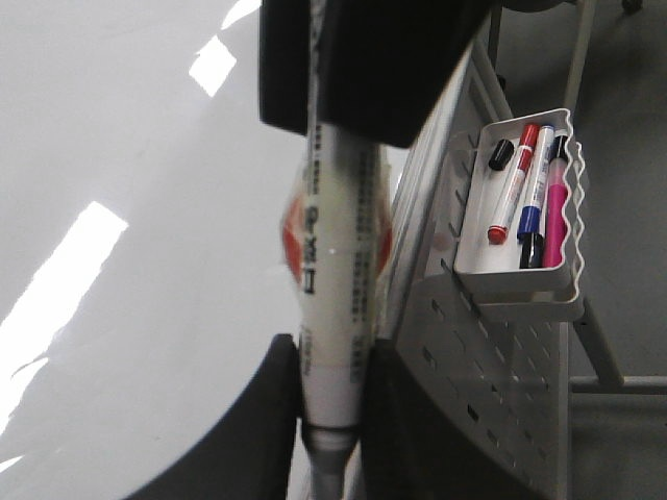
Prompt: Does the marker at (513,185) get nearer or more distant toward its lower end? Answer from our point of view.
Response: Nearer

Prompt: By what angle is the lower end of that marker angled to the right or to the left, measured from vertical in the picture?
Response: To the left by 18°

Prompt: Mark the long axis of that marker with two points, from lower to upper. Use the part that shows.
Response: (494,244) and (533,123)

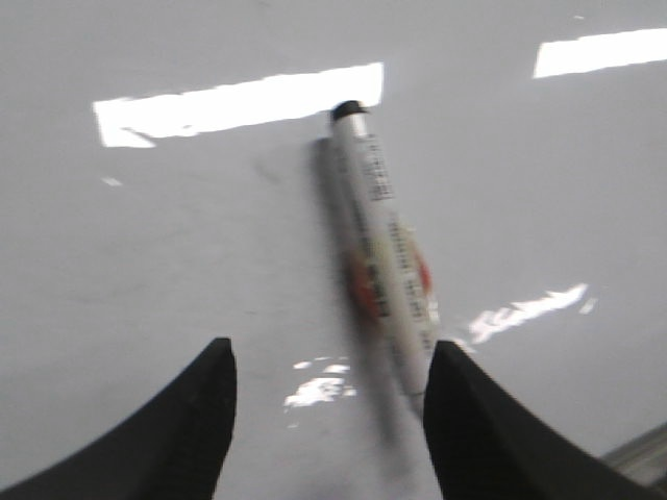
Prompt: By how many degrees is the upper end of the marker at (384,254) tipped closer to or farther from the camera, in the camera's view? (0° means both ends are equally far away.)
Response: Farther from the camera by 4°

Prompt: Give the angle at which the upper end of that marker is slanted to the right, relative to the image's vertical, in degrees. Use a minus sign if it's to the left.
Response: -16

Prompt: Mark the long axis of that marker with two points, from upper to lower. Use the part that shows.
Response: (341,103) and (430,413)

